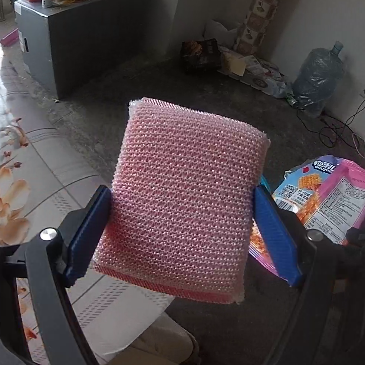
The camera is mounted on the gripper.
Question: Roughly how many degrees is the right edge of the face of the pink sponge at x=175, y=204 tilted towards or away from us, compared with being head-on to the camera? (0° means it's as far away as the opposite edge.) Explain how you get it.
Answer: Normal (right, down, forward): [-0.04, -0.10, -0.99]
Result: 4 deg towards

